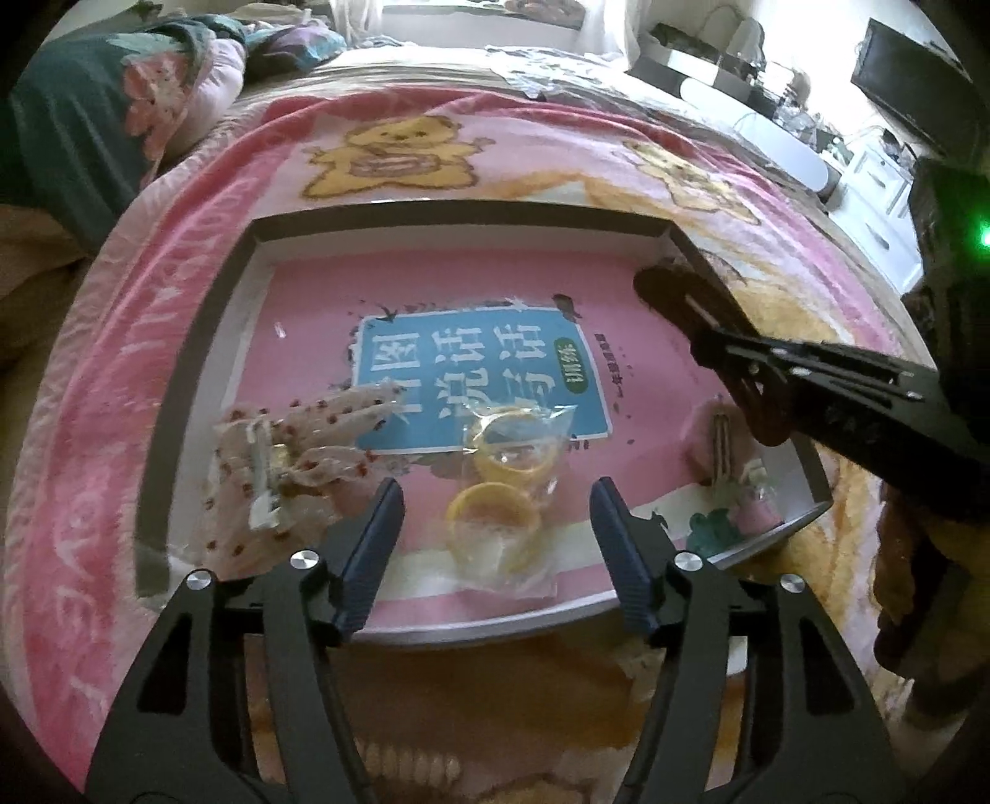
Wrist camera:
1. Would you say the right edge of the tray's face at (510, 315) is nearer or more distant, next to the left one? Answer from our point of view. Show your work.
Normal (right, down, forward): [0.11, -0.54, -0.84]
Result: More distant.
